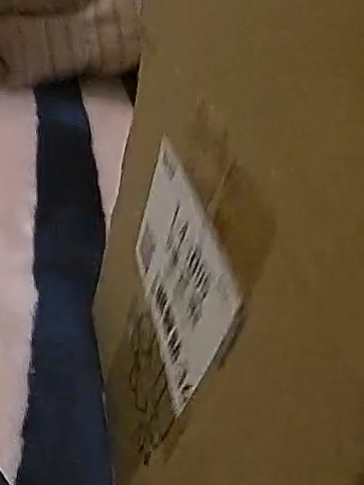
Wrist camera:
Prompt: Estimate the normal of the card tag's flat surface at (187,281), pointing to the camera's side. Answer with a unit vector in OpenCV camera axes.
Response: (-0.91, -0.04, -0.41)

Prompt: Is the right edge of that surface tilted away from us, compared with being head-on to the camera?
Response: no

